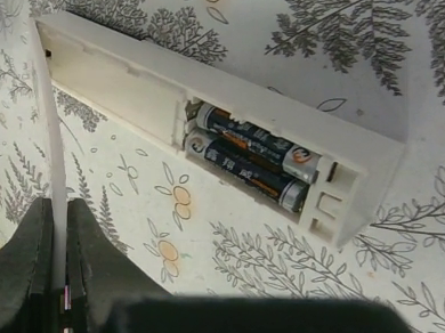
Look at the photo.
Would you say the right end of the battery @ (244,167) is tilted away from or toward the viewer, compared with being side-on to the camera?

toward

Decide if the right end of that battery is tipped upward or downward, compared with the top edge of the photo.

down

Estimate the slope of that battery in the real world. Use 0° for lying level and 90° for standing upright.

1°

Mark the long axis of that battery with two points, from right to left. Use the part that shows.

(304,204) and (188,134)

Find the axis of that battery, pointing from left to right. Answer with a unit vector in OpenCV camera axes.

(0.75, 0.49, -0.44)

